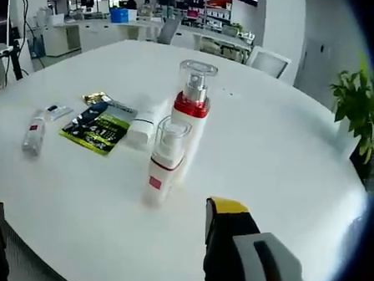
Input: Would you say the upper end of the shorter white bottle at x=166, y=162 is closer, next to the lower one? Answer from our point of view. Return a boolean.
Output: True
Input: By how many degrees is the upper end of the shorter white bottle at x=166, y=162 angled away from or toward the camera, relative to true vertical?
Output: 7° away from the camera.
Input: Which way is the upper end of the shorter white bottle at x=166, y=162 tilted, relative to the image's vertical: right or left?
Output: Right.
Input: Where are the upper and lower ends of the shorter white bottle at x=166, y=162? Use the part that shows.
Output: x=176, y=118 and x=153, y=206
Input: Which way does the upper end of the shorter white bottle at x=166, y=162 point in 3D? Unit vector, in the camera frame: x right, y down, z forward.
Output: x=0.23, y=-0.82, z=-0.52
